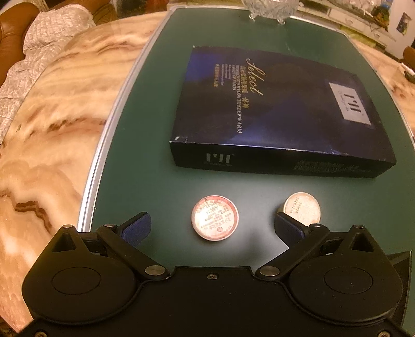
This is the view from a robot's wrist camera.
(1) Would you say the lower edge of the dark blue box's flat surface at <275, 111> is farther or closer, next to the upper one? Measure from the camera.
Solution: closer
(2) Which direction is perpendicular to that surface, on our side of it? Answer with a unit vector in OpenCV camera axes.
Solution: (-0.01, -0.41, -0.91)
